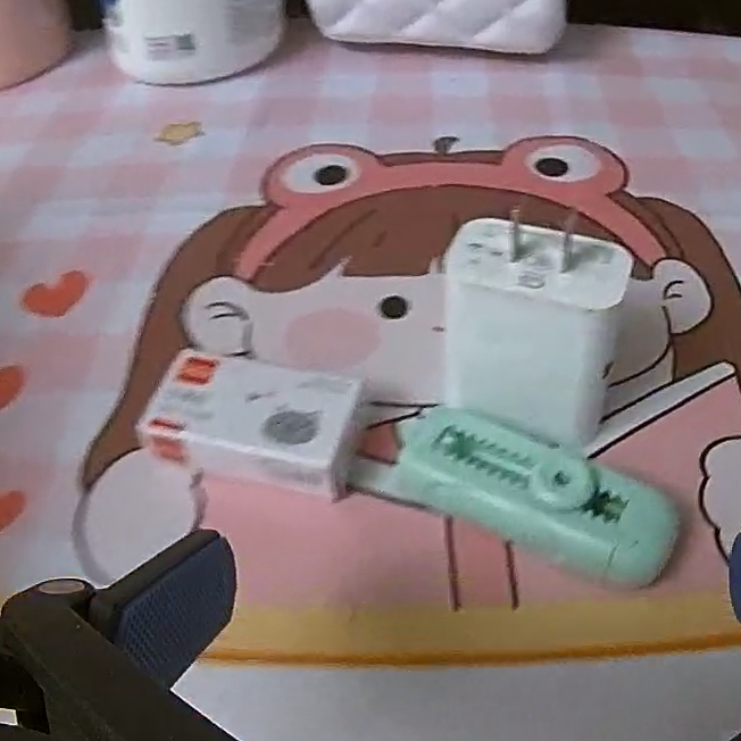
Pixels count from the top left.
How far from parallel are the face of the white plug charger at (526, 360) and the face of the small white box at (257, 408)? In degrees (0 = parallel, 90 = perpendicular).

82°.

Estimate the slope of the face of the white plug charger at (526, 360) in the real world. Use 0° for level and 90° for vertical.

83°.

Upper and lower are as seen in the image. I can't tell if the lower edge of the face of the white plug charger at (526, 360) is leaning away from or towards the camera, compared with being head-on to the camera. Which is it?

Away.

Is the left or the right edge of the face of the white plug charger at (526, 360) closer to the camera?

Right.

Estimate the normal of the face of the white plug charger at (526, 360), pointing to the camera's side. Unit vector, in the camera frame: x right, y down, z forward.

(-0.39, 0.58, -0.71)

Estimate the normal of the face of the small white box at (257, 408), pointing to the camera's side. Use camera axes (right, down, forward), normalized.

(-0.06, -0.69, -0.72)

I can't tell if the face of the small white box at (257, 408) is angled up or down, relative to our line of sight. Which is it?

Up.

